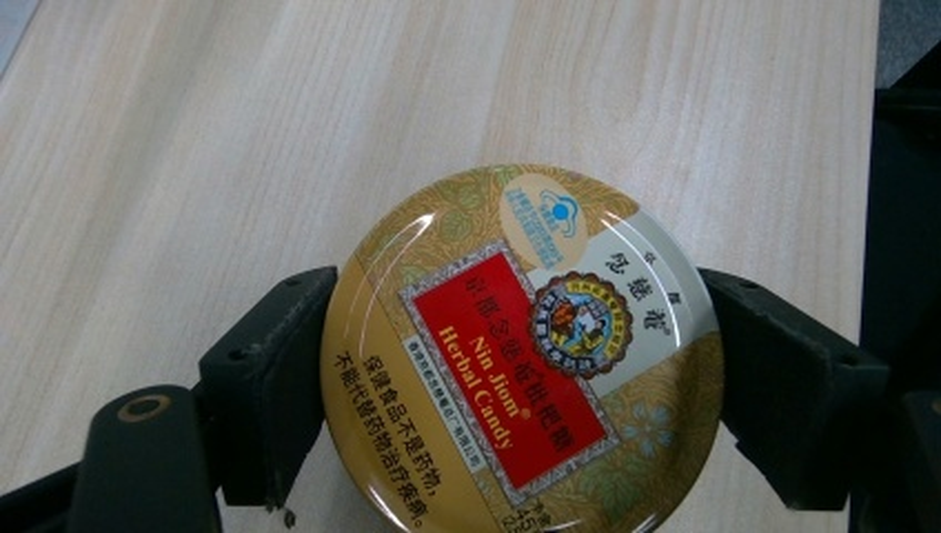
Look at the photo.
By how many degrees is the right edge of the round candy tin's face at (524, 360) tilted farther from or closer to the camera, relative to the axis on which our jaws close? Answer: Closer by 1°.
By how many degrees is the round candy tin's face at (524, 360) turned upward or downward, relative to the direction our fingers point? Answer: Up by 25°.
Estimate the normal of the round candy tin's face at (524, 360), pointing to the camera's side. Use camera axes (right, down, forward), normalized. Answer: [-0.03, -0.13, -0.99]
